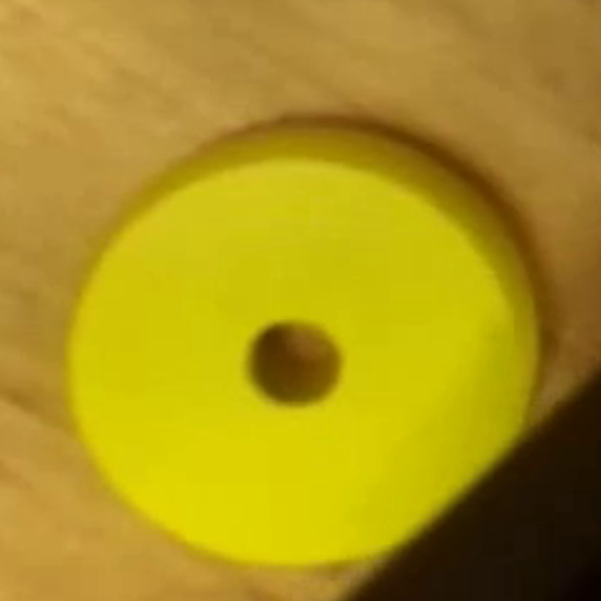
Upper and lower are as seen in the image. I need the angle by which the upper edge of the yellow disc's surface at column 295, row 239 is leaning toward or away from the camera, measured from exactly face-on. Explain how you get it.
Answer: Normal (right, down, forward): x=-0.16, y=0.32, z=-0.94
Result: toward by 17 deg
